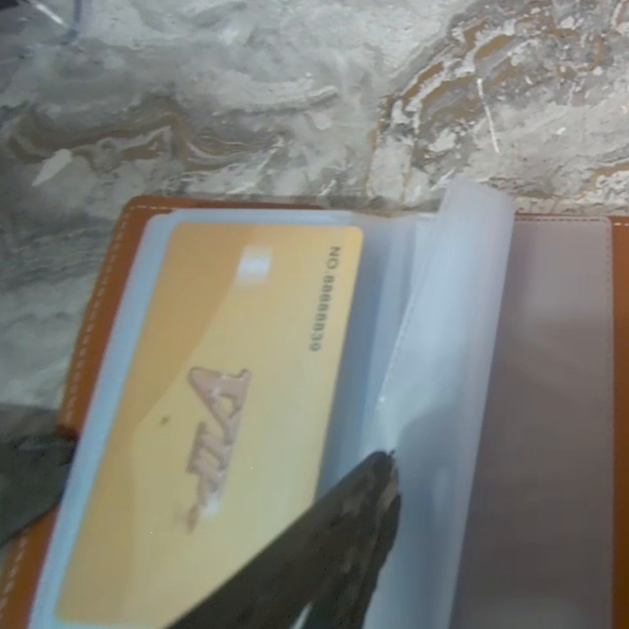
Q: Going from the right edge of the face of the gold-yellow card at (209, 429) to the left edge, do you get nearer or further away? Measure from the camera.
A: Further away
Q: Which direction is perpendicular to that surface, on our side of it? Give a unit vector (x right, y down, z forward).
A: (-0.57, -0.15, -0.80)
